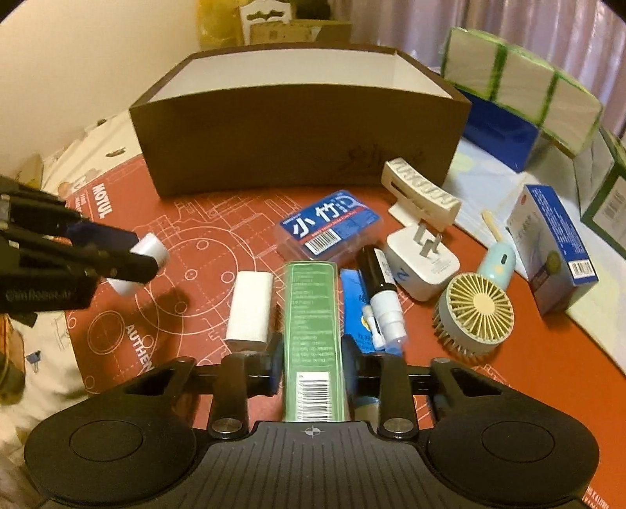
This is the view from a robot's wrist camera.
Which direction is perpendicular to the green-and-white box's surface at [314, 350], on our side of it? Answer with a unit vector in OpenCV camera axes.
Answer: [0.00, -0.65, -0.76]
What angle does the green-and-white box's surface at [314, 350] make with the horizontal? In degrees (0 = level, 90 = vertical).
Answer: 3°
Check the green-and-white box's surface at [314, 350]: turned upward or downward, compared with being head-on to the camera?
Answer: upward
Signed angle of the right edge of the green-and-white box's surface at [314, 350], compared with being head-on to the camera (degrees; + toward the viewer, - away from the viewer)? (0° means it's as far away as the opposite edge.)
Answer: 0
